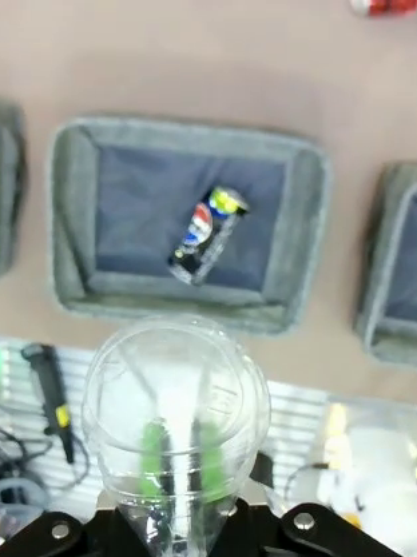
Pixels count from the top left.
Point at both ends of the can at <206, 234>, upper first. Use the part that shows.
<232, 189> and <180, 280>

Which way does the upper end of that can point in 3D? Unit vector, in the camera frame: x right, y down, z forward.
x=0.48, y=-0.81, z=-0.33

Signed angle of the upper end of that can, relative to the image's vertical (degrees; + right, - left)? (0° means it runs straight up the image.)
30

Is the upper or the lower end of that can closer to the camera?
the upper end

